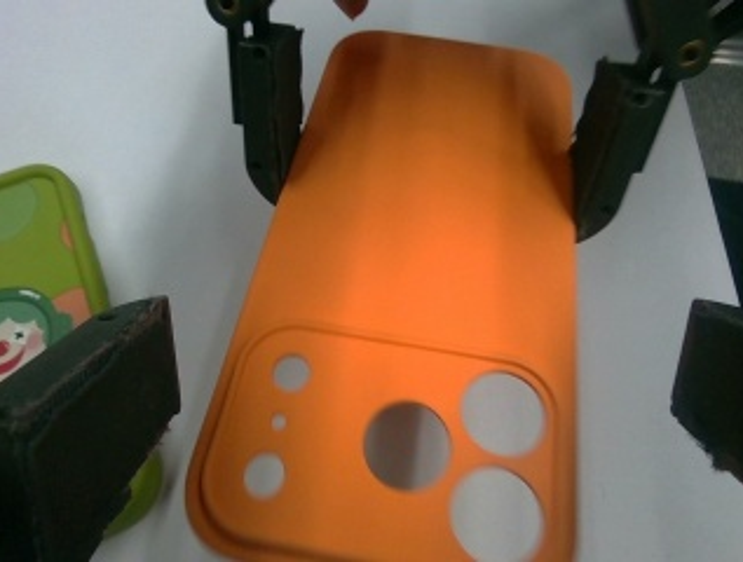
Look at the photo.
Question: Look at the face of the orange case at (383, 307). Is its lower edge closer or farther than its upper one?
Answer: Closer.

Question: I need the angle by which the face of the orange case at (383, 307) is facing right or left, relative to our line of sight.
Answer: 2° right.

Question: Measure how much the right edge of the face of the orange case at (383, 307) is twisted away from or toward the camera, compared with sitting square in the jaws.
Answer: 2° away.

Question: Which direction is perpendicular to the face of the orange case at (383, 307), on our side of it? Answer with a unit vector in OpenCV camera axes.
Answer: [0.02, -0.49, -0.87]

